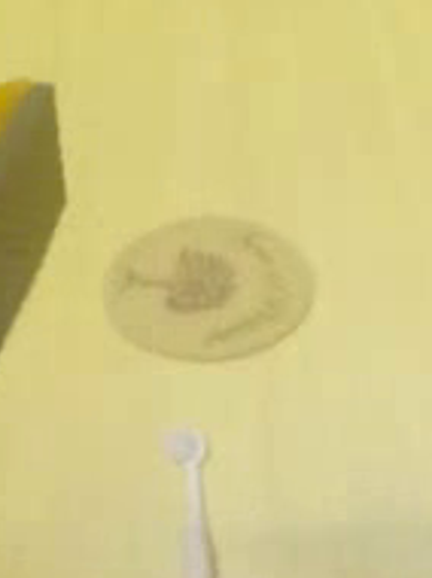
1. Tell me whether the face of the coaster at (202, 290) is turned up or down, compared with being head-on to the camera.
up
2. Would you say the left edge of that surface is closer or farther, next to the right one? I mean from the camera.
farther
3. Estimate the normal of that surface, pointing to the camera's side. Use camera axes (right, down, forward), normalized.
[-0.16, -0.53, -0.83]
